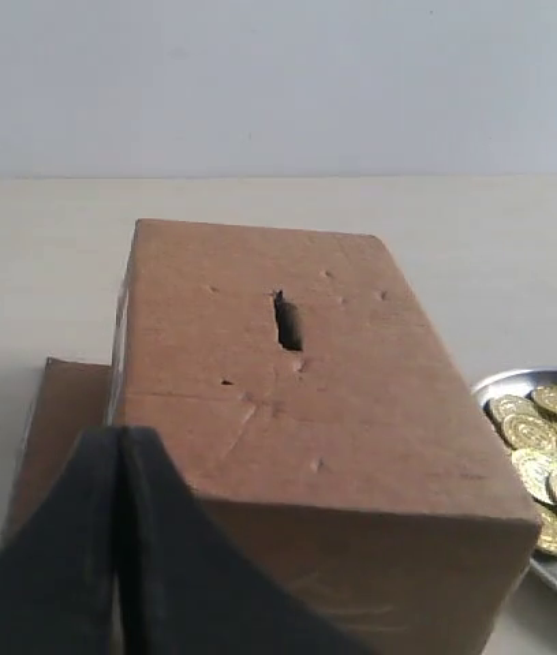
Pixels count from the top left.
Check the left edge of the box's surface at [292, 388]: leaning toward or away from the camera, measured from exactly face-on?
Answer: toward the camera
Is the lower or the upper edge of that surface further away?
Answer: the upper edge
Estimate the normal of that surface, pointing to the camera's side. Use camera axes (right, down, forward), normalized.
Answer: x=0.18, y=-0.81, z=-0.56
